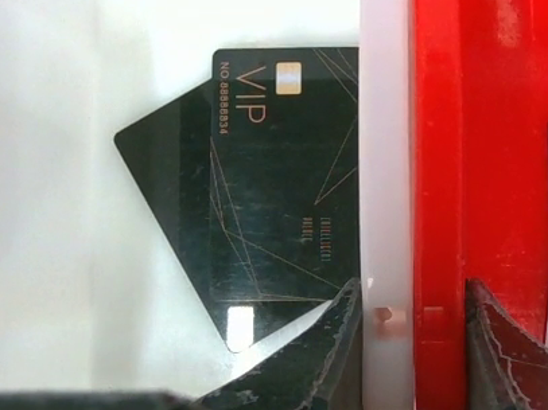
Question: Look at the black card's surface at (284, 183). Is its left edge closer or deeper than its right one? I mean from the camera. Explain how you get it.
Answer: Normal (right, down, forward): x=-0.32, y=-0.09, z=-0.94
Result: Deeper

